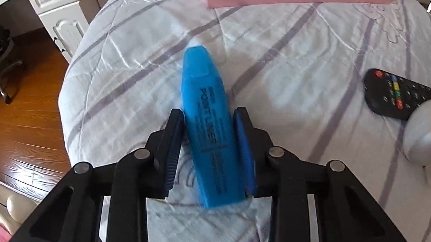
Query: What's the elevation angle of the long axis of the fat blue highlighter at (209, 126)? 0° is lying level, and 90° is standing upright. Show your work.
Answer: Ends: lower (223, 206); upper (196, 45)
Axis, upper to lower (right, down, forward): x=0.17, y=0.97, z=-0.19
Up: x=-0.02, y=-0.43, z=-0.90
Result: 14°
